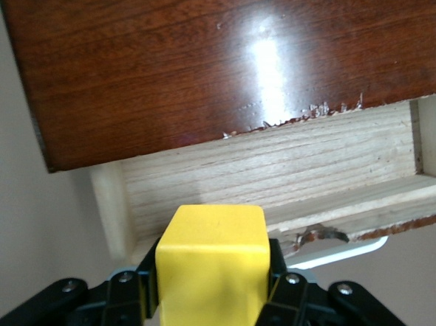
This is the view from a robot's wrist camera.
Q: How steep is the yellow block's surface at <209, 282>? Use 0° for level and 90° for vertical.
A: 11 degrees
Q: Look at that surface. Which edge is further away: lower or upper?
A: Lower
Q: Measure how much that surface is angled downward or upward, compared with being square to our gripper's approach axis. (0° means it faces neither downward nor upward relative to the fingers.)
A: 6 degrees down
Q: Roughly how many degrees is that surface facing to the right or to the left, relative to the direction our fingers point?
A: 0 degrees
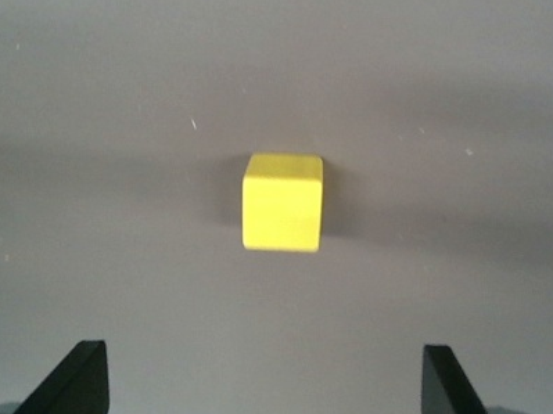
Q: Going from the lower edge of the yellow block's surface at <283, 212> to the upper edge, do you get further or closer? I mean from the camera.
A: Closer
